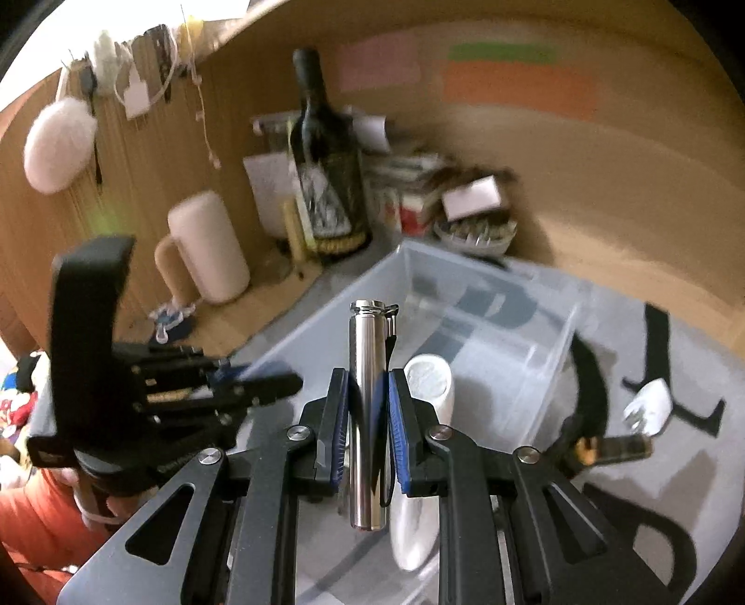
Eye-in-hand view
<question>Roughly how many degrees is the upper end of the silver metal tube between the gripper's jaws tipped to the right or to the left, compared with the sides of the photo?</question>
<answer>1 deg right.</answer>
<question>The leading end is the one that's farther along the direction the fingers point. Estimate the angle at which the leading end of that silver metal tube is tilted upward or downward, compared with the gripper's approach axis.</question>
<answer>58 deg up.</answer>
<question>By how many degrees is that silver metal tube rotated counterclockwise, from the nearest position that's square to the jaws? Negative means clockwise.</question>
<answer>-1</answer>
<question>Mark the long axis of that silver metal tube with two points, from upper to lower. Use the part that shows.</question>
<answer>(369, 299) and (366, 530)</answer>
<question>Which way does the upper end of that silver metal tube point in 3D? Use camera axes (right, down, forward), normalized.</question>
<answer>[0.00, -0.95, 0.32]</answer>
